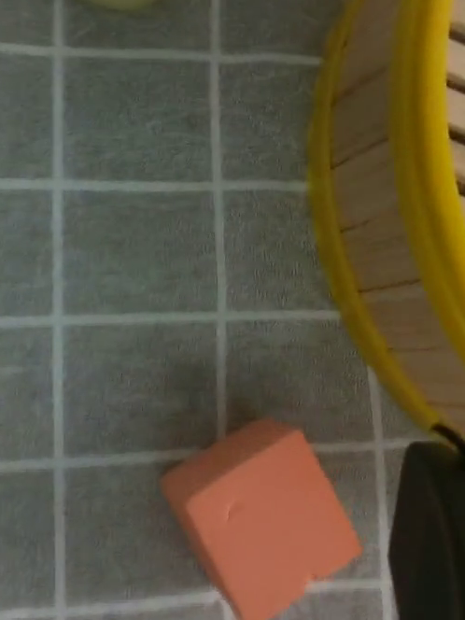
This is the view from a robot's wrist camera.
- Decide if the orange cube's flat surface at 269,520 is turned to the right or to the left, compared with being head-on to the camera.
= right
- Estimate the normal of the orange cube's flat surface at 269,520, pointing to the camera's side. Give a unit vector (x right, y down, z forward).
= x=0.29, y=-0.08, z=-0.95
